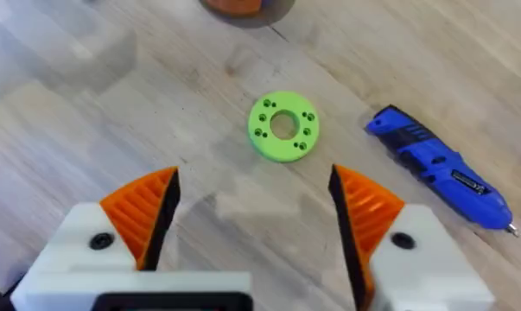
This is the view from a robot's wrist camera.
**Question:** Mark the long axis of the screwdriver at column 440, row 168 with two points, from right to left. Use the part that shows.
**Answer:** column 516, row 238 and column 379, row 111

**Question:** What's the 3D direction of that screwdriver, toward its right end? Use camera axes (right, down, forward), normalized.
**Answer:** x=0.71, y=0.70, z=-0.05

